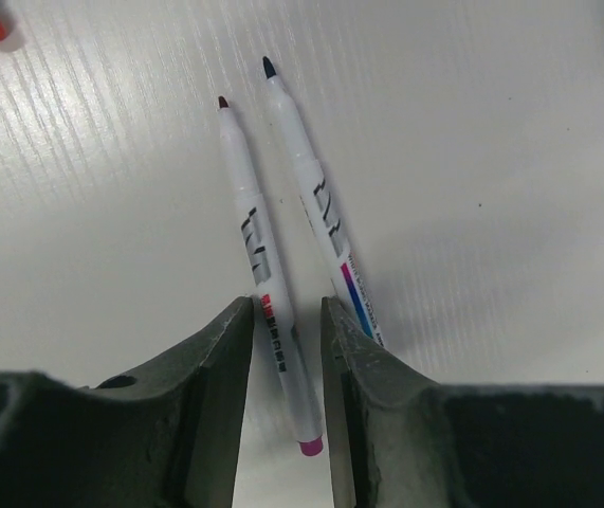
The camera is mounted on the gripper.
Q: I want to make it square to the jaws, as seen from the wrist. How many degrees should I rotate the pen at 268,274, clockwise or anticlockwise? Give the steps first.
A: Ends: upper 222,96; lower 315,454
Axis, lower to upper (right, down, forward): (-0.23, -0.95, -0.19)
Fingers: (0.02, -0.76, 0.65)
Result: turn it clockwise by 16 degrees
